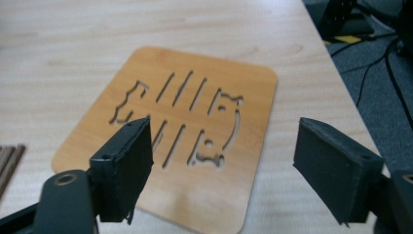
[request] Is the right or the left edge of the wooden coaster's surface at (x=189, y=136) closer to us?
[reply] The right edge
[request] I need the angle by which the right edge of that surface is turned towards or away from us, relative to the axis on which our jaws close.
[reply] 5° towards us
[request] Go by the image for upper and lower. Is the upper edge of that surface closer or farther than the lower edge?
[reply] Farther
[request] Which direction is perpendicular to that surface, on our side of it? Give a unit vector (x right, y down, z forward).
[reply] x=-0.08, y=-0.54, z=-0.84
